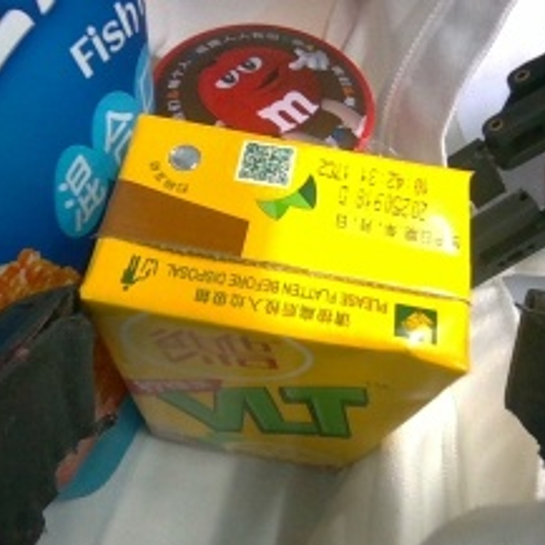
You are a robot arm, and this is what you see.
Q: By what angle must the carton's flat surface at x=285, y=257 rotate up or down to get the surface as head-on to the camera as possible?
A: turn it 28° down
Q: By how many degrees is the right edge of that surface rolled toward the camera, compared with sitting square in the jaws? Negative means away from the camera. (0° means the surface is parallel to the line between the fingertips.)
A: -1
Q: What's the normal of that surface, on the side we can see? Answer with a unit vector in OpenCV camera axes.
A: x=0.06, y=-0.44, z=-0.89
